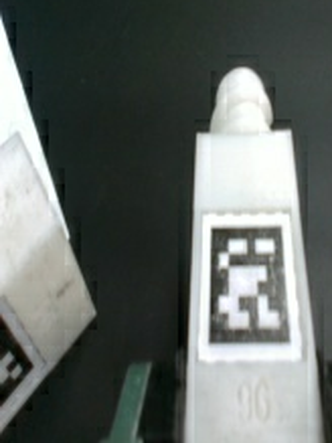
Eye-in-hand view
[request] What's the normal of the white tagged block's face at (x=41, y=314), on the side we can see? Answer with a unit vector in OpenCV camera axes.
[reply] [0.56, 0.57, -0.61]
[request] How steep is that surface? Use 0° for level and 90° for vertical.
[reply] 89°
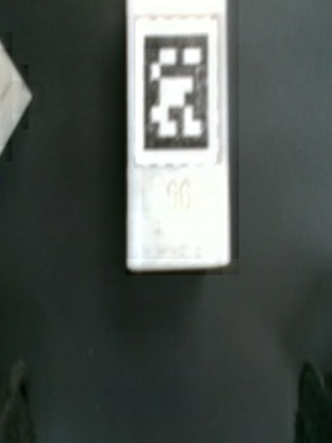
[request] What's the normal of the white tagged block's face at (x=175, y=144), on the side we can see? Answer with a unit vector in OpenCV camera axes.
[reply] [0.07, -0.09, -0.99]
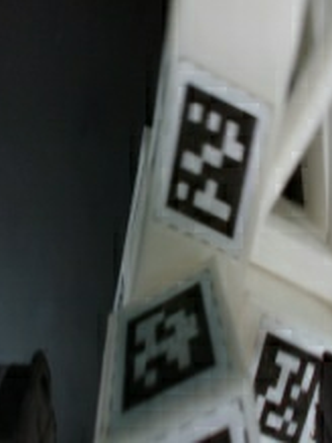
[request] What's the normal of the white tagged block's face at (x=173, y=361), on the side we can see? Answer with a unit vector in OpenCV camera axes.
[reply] [-0.29, -0.88, -0.38]
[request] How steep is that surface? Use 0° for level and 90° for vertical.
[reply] 89°
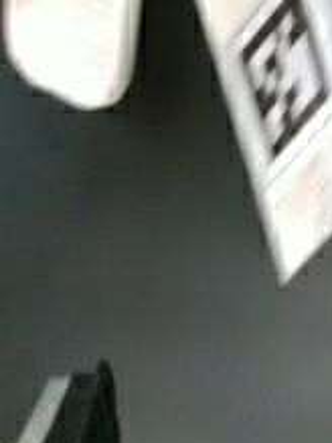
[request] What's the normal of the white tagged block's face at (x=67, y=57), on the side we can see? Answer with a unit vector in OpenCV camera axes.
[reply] [-0.21, 0.24, -0.95]
